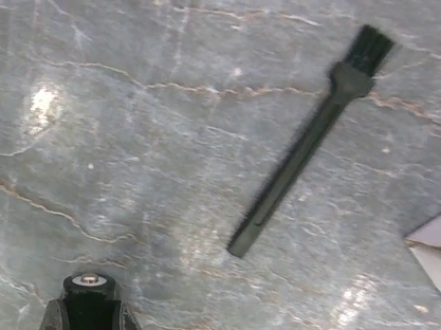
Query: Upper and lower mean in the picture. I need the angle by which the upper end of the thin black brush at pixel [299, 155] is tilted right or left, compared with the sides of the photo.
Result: right by 34°
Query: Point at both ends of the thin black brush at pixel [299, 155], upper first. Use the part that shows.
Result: [382, 30] and [233, 254]
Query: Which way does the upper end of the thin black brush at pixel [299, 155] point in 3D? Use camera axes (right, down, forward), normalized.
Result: (0.51, -0.86, 0.05)
